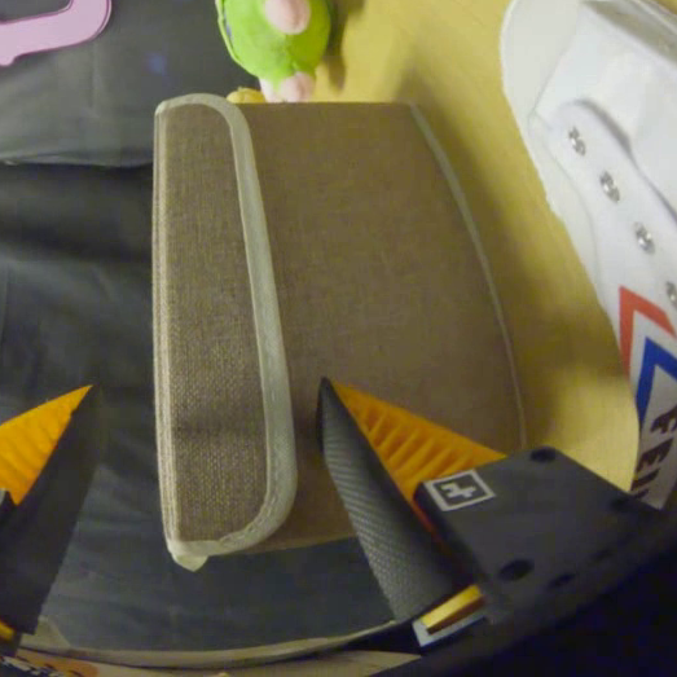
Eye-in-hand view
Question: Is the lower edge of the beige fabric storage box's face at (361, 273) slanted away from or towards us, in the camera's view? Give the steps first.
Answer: Normal (right, down, forward): (0.40, -0.23, -0.89)
Result: Towards

